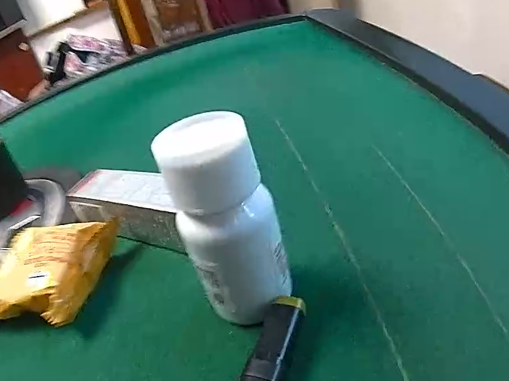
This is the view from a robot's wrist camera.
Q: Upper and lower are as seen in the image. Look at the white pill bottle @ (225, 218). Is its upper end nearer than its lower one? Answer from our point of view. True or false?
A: True.
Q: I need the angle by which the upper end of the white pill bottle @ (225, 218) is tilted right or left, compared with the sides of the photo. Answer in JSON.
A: {"direction": "left", "degrees": 19}
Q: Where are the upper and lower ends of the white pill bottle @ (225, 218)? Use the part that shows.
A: (189, 116) and (260, 322)
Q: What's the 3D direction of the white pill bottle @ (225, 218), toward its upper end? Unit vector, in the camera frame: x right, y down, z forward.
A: (-0.24, -0.87, -0.43)
